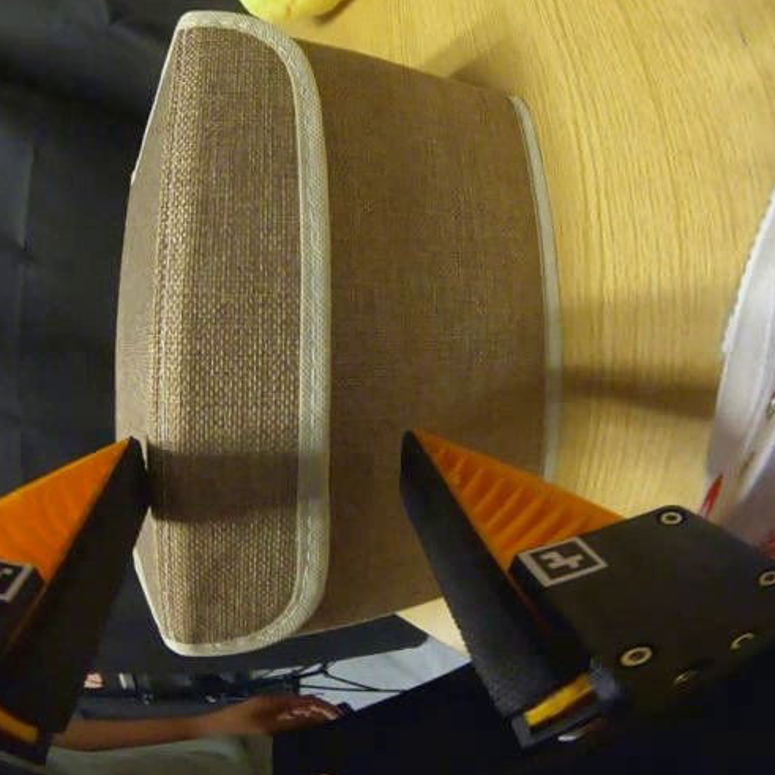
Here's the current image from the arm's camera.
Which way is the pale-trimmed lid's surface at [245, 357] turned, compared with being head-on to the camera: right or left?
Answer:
right
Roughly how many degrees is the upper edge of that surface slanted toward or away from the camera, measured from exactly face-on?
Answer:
3 degrees toward the camera
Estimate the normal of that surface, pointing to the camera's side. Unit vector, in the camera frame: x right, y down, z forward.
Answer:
[0.45, 0.10, -0.89]
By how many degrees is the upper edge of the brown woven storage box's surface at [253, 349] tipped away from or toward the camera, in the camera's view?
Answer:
2 degrees toward the camera
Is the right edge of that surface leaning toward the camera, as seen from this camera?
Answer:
no
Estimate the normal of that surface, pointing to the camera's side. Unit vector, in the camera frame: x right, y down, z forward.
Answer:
[0.46, 0.10, -0.88]
